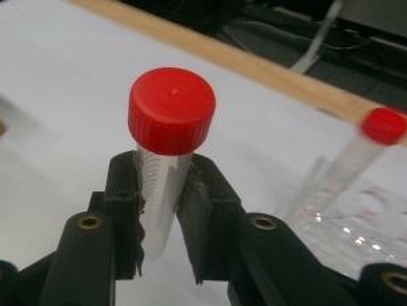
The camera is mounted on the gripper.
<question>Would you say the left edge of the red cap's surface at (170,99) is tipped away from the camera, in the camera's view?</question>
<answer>no</answer>
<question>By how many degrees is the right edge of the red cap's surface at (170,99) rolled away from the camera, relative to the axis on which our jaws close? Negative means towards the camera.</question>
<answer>1</answer>
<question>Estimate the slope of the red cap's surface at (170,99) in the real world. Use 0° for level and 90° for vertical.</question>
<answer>9°</answer>
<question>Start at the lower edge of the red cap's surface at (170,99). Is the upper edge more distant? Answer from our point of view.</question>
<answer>yes</answer>
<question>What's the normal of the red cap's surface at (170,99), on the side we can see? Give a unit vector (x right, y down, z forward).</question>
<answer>(0.23, -0.53, -0.82)</answer>
